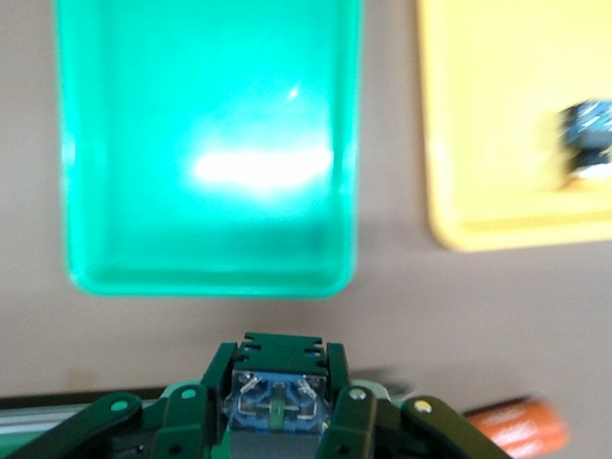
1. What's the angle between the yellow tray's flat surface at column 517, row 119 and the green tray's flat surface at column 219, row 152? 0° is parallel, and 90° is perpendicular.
1°
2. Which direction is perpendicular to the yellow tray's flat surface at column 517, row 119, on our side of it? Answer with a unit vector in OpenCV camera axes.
x=0.04, y=0.09, z=-0.99
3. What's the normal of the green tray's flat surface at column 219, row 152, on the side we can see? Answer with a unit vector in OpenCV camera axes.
x=0.04, y=0.09, z=-1.00
